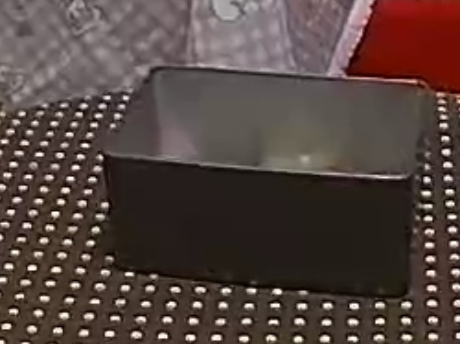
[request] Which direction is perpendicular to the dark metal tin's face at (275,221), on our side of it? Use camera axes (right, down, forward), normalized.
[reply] x=-0.22, y=0.52, z=-0.83
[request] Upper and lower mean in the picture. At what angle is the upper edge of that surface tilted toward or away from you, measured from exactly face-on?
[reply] Toward me by 34 degrees
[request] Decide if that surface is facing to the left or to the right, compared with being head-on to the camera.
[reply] To the left
